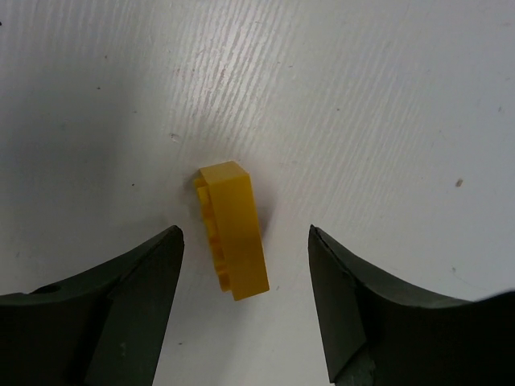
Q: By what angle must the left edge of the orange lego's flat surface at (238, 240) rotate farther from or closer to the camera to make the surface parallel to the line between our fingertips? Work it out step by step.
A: Normal (right, down, forward): (0.27, 0.28, -0.92)
Line between the fingertips: (1.00, 0.01, 0.00)
Result: Turn it 16 deg farther from the camera.
